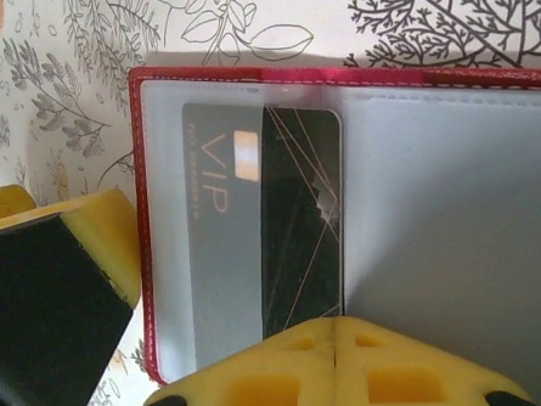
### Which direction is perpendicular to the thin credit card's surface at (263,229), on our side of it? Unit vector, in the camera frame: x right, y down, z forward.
[-0.68, 0.20, -0.71]

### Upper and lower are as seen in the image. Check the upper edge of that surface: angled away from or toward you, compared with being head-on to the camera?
Toward

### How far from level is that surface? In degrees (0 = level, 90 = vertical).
4 degrees

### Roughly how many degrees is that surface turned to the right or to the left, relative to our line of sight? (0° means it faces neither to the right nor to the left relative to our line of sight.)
45 degrees left

